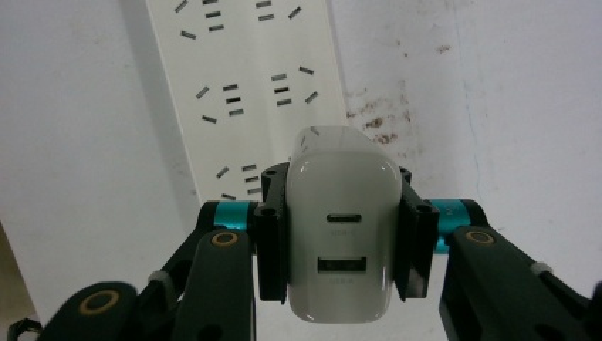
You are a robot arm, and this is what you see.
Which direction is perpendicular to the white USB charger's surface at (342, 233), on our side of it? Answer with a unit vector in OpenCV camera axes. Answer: [0.00, 0.22, -0.97]
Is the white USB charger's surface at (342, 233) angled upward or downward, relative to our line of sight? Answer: down
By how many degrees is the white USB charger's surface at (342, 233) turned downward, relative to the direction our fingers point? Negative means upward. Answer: -5
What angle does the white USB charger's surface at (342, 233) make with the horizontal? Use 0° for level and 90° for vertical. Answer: 5°
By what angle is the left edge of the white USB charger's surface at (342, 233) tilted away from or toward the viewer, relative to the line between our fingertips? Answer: 0°
